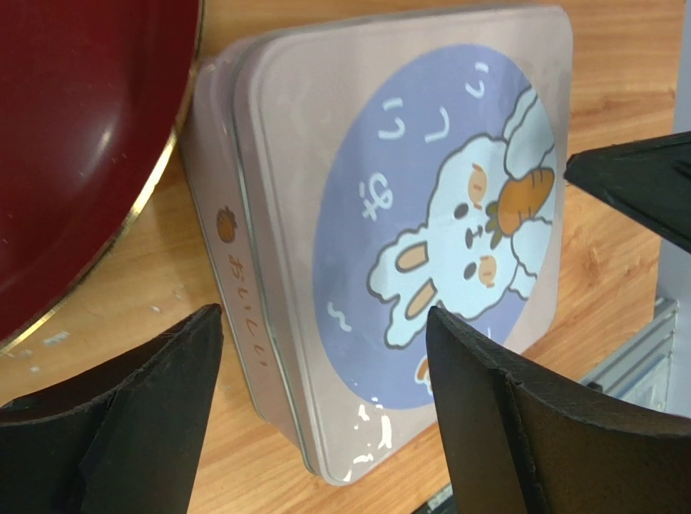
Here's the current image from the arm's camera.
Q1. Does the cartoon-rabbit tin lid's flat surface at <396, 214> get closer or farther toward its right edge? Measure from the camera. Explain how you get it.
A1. Normal (right, down, forward): x=0.60, y=0.19, z=-0.78
Result: farther

